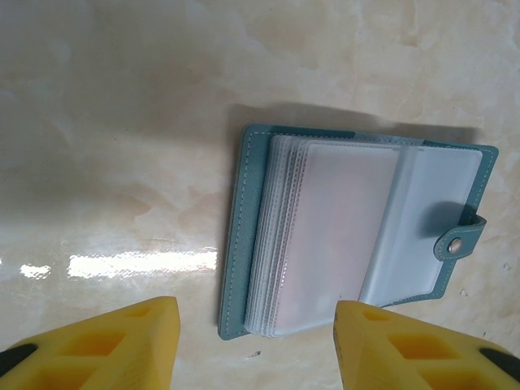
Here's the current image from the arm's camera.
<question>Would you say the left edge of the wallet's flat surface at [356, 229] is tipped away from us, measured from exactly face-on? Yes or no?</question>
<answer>No</answer>
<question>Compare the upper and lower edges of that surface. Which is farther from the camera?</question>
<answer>Lower</answer>
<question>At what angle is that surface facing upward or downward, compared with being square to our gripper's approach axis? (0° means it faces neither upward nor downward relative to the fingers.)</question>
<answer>Up by 6 degrees</answer>
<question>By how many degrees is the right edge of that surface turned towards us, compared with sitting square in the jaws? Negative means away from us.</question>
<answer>-26</answer>
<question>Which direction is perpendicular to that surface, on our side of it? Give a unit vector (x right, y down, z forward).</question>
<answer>x=0.45, y=0.31, z=-0.84</answer>
